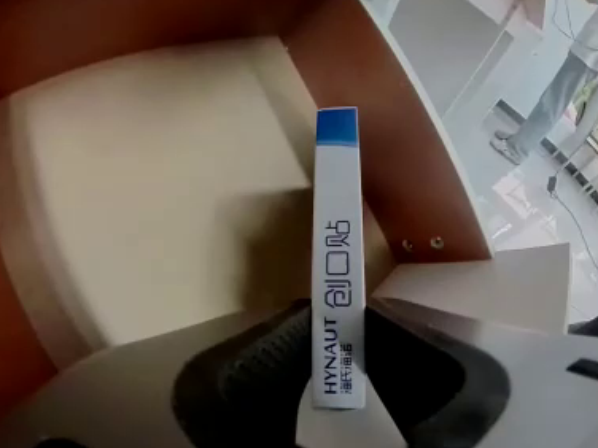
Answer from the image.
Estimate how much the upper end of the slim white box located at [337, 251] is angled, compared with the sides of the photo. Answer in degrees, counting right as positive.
-1
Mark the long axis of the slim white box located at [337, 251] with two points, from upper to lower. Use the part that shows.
[335, 107] and [340, 410]
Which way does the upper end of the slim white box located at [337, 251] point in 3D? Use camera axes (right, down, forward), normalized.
(0.03, -0.98, 0.19)
